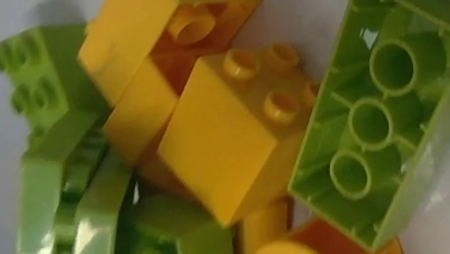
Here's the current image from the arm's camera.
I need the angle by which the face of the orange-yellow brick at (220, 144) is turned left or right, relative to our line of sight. Left by 46 degrees
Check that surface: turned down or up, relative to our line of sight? Down
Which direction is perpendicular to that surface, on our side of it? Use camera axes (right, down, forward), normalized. (-0.69, 0.24, -0.68)
